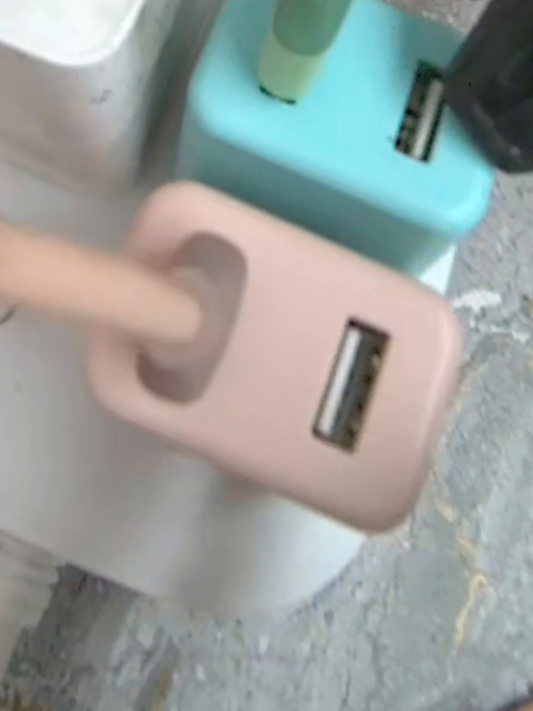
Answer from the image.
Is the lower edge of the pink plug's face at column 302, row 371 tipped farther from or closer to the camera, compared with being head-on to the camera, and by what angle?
6 degrees farther
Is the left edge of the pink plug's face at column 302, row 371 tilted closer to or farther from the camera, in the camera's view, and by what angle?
4 degrees closer
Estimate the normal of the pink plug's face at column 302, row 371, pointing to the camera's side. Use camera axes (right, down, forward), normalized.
(0.03, 0.09, -1.00)
